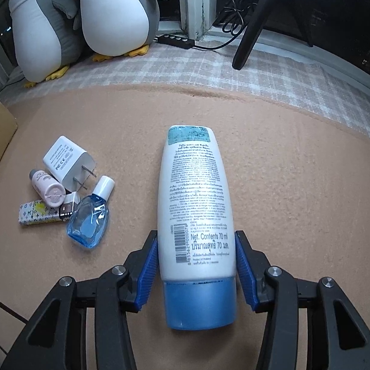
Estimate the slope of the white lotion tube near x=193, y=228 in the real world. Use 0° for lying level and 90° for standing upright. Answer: 0 degrees
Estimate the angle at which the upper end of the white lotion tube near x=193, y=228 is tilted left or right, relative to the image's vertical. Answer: left by 3 degrees
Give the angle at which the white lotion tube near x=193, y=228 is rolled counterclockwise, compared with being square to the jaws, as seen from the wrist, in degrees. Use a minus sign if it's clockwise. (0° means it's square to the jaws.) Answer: 4
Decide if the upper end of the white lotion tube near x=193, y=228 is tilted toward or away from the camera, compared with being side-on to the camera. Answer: away
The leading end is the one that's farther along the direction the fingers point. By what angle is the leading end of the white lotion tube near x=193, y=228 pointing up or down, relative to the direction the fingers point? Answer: up by 52 degrees
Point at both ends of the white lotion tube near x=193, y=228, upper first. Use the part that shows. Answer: x=188, y=124 and x=199, y=330
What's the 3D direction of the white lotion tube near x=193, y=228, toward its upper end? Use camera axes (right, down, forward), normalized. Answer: (-0.03, -0.91, 0.40)
